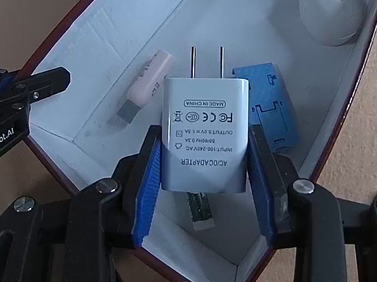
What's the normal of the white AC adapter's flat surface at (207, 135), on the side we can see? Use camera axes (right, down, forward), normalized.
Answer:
[-0.11, 0.05, -0.99]
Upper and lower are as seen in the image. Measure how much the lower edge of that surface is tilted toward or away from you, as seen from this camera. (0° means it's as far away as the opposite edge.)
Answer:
Away by 2°.
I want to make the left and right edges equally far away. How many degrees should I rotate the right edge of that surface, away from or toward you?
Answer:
Turn it away from me by 2°.
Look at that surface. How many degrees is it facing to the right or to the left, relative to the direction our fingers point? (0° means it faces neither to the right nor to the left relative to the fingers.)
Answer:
Left by 4°.
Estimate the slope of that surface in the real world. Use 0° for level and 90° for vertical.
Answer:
17°.
